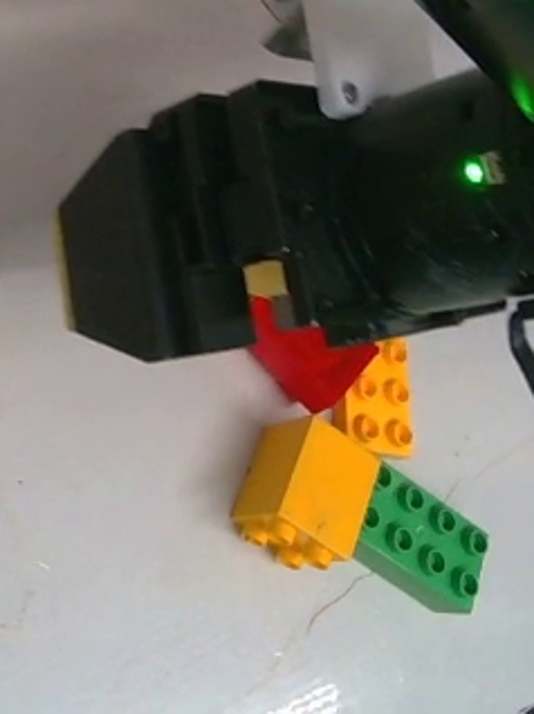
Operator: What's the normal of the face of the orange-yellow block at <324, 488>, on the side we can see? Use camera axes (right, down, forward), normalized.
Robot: x=0.51, y=-0.20, z=-0.83
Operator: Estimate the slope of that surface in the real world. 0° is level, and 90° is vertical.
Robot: 2 degrees
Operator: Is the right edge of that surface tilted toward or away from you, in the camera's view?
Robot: away
